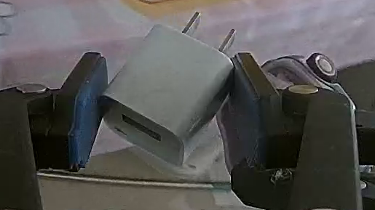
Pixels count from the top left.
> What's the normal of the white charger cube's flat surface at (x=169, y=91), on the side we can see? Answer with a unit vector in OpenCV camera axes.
x=0.02, y=-0.51, z=-0.86
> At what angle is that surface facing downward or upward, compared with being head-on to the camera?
32 deg upward
